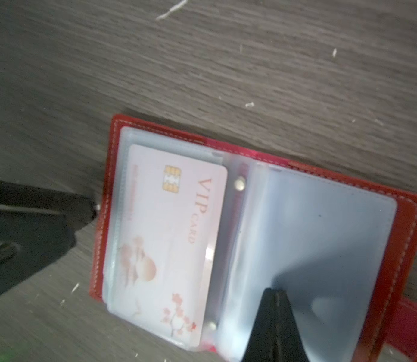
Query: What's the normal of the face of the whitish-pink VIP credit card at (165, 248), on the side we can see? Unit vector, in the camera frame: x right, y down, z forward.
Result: x=-0.53, y=0.07, z=-0.84
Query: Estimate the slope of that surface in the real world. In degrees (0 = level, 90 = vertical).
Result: 1°
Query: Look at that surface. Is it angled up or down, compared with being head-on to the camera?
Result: Down
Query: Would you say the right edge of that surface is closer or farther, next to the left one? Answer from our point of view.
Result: Closer
